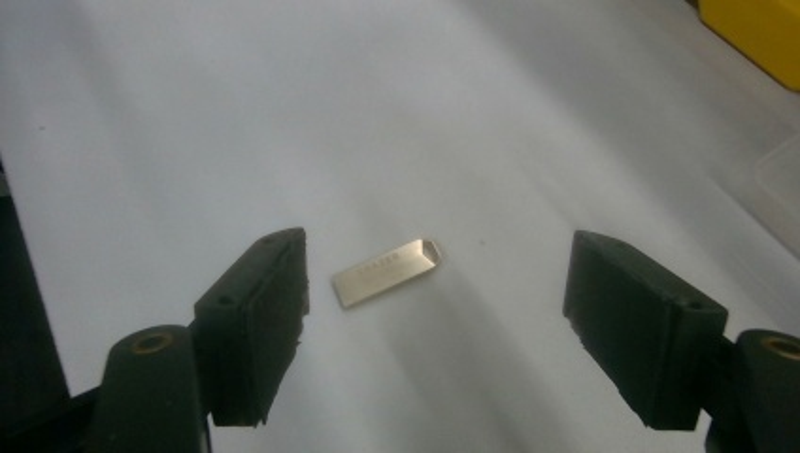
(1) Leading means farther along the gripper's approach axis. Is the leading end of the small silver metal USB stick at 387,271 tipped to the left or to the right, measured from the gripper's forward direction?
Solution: right
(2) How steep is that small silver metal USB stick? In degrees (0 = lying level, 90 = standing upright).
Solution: 0 degrees
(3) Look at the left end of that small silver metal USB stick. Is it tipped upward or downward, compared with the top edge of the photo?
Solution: down
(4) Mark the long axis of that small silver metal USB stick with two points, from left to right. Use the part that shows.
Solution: 336,294 and 436,248
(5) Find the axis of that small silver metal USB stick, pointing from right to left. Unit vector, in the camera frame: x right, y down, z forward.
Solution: x=-0.90, y=0.41, z=-0.16
